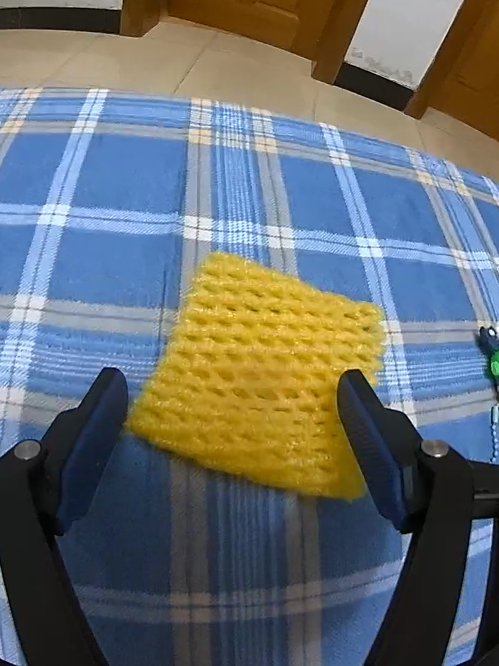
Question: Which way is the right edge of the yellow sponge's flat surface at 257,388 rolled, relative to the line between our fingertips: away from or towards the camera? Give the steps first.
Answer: Normal (right, down, forward): (0.22, -0.33, -0.92)
Line between the fingertips: (1.00, 0.00, 0.05)
Result: away

